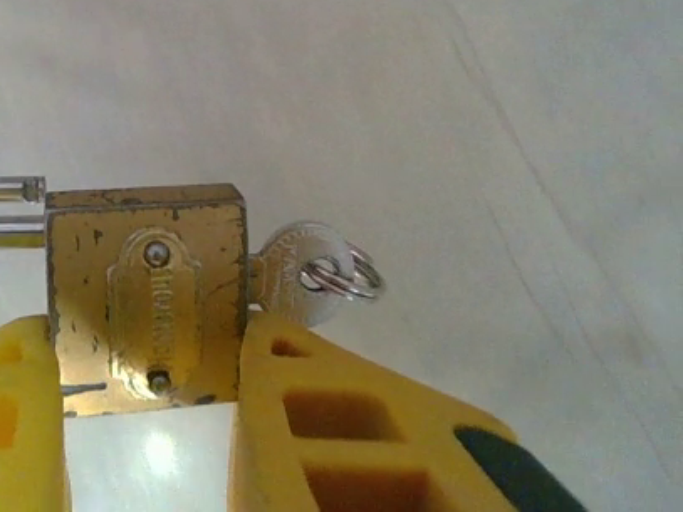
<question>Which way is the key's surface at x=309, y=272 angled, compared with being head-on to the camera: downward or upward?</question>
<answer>Down</answer>
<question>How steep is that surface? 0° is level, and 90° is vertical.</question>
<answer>17 degrees</answer>
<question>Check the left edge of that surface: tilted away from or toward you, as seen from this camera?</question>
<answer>Toward</answer>
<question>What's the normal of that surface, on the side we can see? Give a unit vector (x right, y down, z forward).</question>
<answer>(0.23, 0.18, -0.96)</answer>
